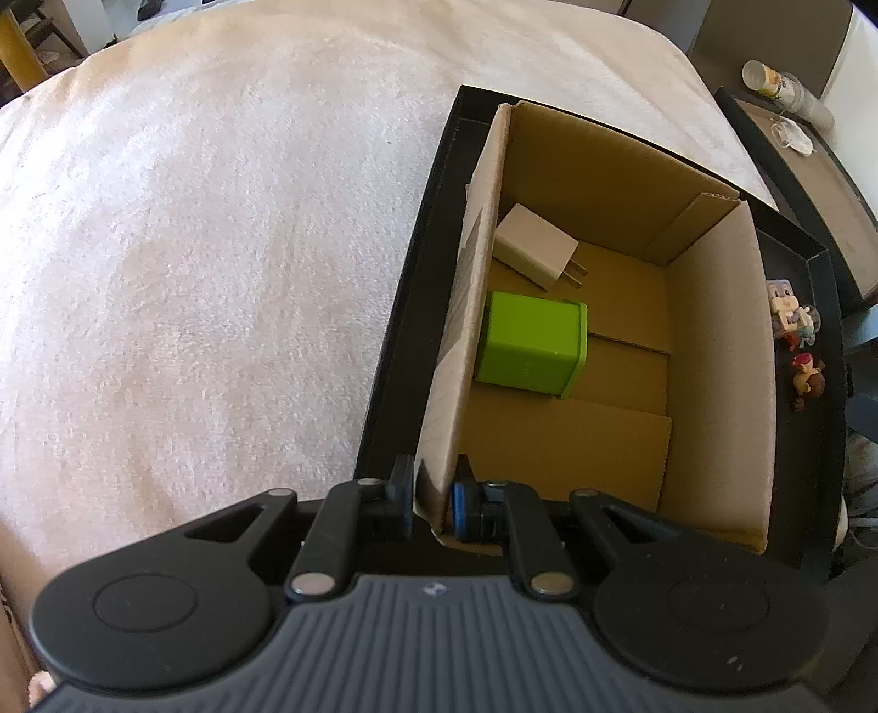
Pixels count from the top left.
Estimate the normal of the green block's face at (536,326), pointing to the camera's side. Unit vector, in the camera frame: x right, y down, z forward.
[0.05, -0.28, -0.96]
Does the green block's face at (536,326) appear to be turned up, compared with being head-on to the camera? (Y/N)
Y
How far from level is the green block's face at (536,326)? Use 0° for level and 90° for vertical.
4 deg
